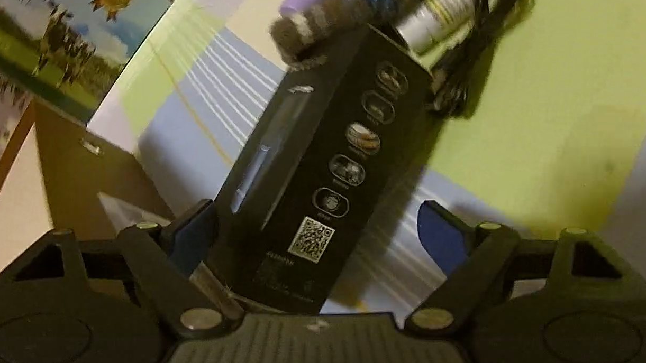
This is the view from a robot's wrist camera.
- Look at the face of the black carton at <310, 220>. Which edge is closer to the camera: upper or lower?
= the upper edge
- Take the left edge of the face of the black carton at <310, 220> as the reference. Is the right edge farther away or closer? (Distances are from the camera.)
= farther away
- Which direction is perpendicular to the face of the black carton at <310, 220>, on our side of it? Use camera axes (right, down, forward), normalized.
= x=0.39, y=0.08, z=-0.92
